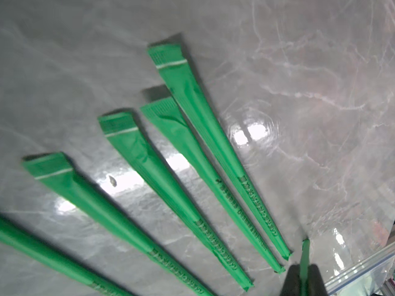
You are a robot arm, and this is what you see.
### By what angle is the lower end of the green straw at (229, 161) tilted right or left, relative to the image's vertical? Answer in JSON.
{"direction": "right", "degrees": 31}

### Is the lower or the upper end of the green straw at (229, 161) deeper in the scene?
The lower end

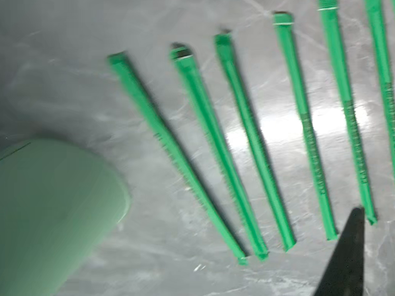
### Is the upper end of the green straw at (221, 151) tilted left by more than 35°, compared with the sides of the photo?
No

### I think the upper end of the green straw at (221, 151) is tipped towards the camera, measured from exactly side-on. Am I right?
Yes

